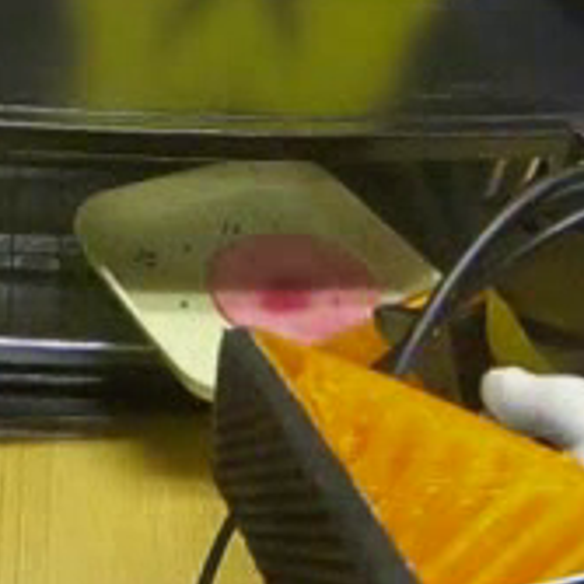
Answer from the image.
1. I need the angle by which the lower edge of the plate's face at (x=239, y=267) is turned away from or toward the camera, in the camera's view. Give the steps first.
Normal (right, down, forward): (0.22, -0.71, -0.67)
Result: Toward by 48°.
